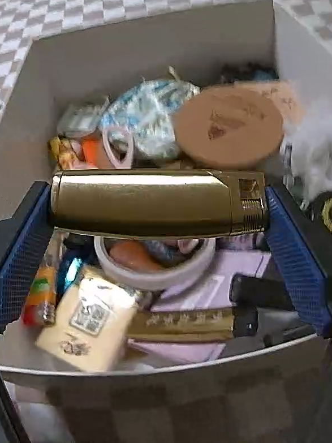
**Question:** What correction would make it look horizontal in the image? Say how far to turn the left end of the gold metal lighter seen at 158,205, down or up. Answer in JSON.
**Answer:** {"turn": "down", "degrees": 1}

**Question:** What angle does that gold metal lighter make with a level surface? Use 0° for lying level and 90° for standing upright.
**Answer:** 9°.

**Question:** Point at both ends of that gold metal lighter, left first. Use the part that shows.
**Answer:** 49,199 and 268,204

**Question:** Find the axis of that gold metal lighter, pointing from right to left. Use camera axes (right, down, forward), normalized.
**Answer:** x=-1.00, y=-0.02, z=-0.01

